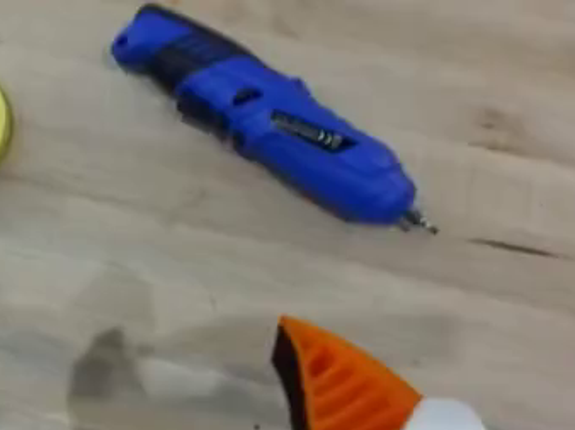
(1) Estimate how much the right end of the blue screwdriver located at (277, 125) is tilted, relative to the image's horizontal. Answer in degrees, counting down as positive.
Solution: 35
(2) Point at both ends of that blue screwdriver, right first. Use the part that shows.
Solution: (432, 236) and (127, 19)
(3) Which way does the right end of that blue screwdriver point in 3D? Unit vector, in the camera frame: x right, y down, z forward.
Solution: x=0.79, y=0.61, z=0.02
